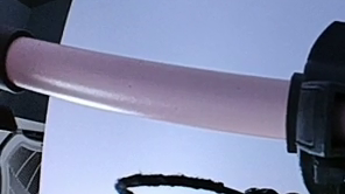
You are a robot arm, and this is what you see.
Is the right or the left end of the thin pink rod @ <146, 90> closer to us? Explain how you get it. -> Ends: left <7, 56>; right <286, 112>
Axis, right to left (right, down, forward): (-0.92, -0.14, 0.37)
Result: the right end
